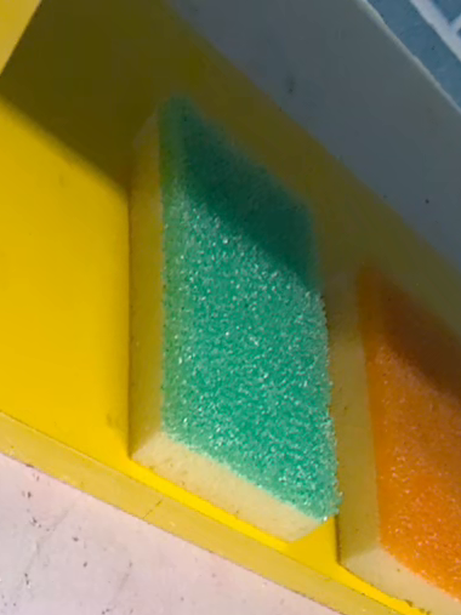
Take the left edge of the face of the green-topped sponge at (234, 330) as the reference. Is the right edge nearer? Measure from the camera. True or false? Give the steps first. Normal (right, down, forward): x=0.68, y=-0.55, z=-0.49
Result: False.
